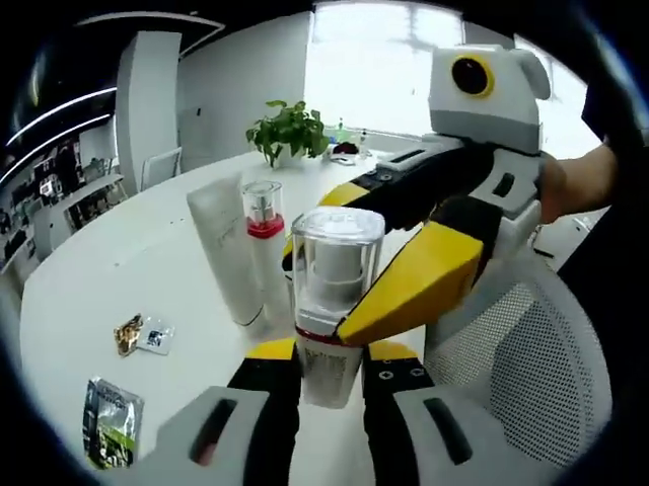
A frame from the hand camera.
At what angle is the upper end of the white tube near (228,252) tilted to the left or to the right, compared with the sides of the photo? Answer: Left by 16 deg.
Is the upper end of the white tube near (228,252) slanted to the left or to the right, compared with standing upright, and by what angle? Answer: Left by 2 deg.
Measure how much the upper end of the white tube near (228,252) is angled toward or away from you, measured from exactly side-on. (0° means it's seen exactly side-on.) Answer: Toward by 35 deg.
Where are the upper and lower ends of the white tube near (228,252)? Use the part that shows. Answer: (212,179) and (253,323)
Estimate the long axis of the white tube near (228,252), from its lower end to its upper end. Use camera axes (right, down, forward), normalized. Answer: [-0.01, -0.85, -0.53]
